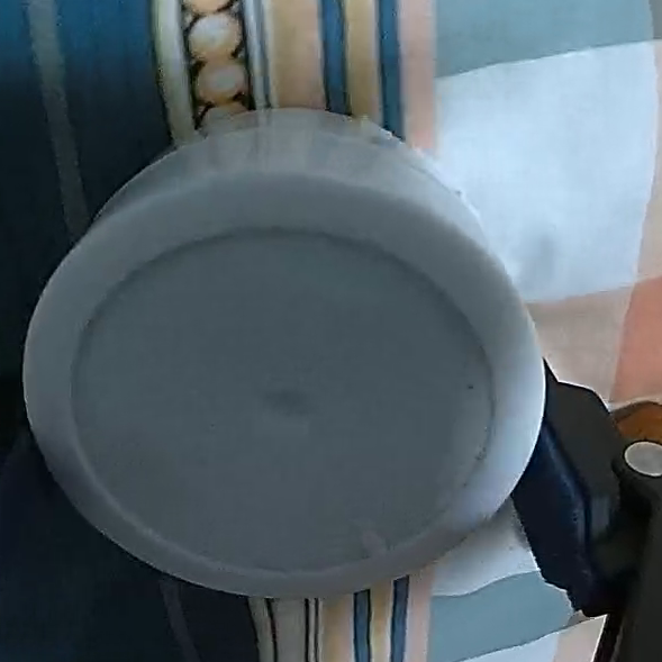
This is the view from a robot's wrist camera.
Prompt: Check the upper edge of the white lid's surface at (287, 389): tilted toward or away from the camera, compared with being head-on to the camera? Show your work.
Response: Normal (right, down, forward): (0.01, 0.46, -0.89)
Result: toward the camera

